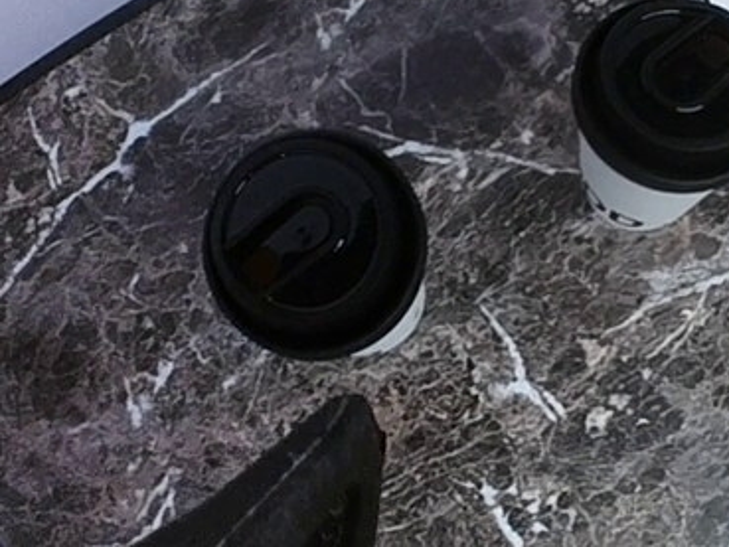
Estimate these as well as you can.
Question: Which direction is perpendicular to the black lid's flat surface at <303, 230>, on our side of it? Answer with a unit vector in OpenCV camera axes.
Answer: (-0.16, -0.22, -0.96)

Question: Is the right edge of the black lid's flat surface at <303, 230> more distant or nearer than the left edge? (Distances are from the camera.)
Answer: nearer

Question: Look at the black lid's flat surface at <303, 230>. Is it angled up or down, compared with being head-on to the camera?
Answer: up

